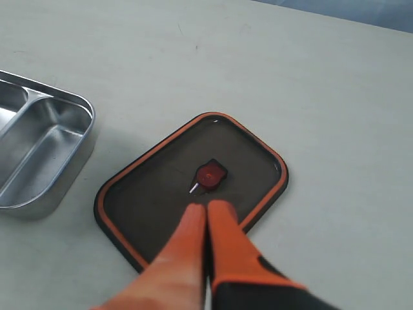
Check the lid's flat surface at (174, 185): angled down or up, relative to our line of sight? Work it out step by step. Normal (right, down, forward): x=0.11, y=-0.54, z=-0.83
Result: Up.
